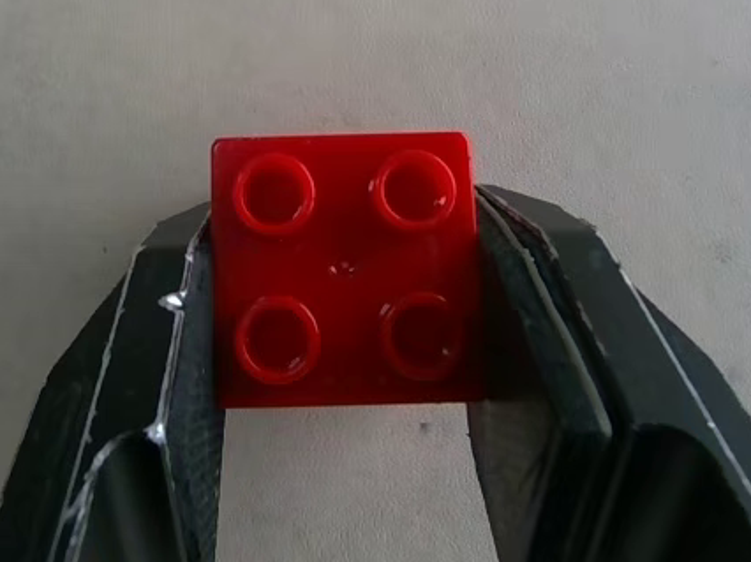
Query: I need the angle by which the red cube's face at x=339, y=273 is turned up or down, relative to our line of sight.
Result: 0°
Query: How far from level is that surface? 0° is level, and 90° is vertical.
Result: 6°
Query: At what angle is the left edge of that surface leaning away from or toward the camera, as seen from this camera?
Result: 1° toward the camera
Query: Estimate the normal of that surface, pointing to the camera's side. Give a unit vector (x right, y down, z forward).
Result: [0.07, 0.02, -1.00]
